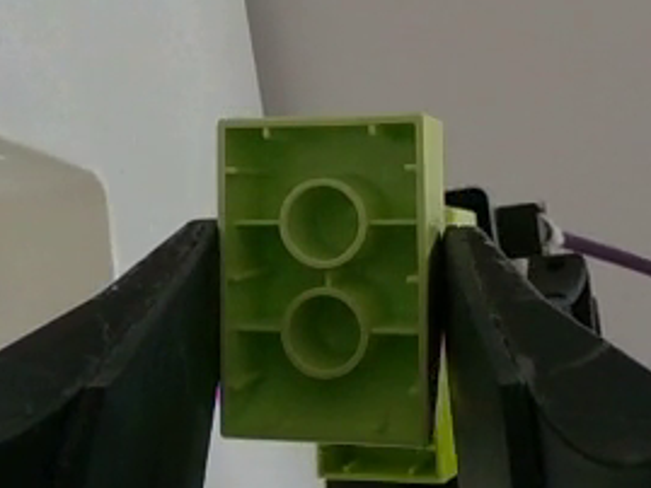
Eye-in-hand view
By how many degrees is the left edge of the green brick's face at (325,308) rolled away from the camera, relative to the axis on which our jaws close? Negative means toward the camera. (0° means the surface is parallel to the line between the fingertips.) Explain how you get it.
Normal (right, down, forward): [-0.21, -0.11, -0.97]
Line between the fingertips: [1.00, 0.00, -0.07]
Result: 8
